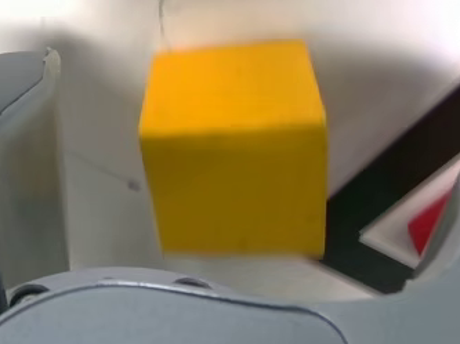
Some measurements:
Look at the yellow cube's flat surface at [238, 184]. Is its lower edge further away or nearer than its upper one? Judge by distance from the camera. Further away.
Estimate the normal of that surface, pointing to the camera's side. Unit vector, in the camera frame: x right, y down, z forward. [0.02, 0.60, -0.80]
